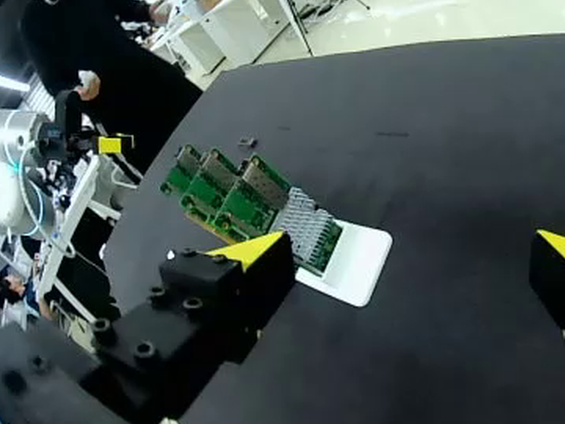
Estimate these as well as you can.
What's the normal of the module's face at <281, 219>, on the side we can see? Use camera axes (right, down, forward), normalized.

x=0.52, y=0.27, z=-0.81

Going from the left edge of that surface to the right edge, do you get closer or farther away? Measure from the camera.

Farther away.

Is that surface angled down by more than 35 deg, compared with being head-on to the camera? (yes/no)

No.

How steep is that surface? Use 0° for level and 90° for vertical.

88 deg.

